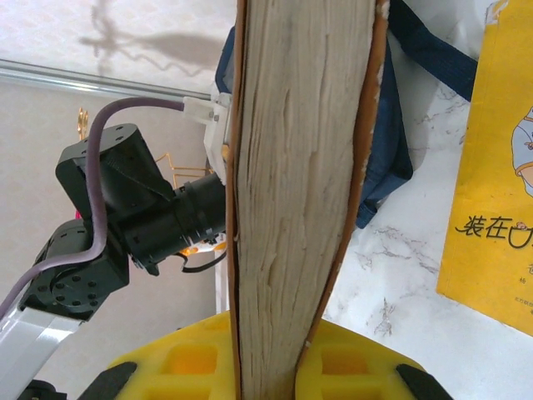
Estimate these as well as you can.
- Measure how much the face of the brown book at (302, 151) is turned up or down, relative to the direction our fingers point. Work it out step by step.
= Normal (right, down, forward): x=0.10, y=0.20, z=-0.97
Fingers: x=0.01, y=-0.41, z=0.91
Result: 12° up
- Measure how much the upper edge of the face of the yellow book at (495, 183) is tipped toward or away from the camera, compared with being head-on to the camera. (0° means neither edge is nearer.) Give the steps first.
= Normal (right, down, forward): x=-0.90, y=-0.03, z=-0.42
Result: 4° away
